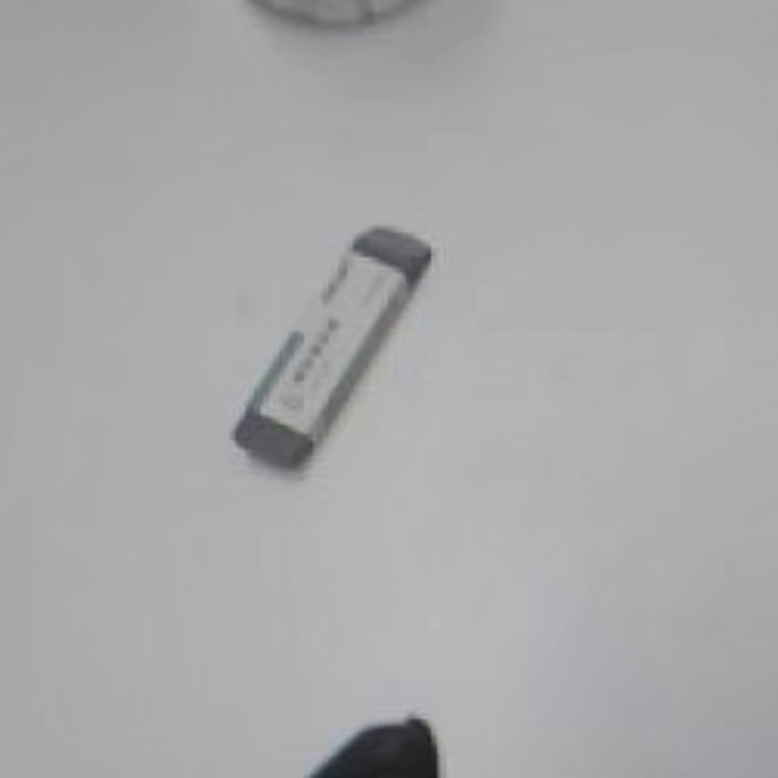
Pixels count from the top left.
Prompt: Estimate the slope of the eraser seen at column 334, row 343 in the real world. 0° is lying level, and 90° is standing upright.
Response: 1 degree.

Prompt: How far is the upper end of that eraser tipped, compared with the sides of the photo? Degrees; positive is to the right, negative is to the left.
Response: 32

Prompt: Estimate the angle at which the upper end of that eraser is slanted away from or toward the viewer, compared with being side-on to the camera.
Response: 18 degrees away.

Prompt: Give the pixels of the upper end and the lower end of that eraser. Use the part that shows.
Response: column 405, row 230 and column 261, row 458

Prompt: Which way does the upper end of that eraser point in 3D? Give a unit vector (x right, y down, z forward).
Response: (0.49, -0.82, 0.30)

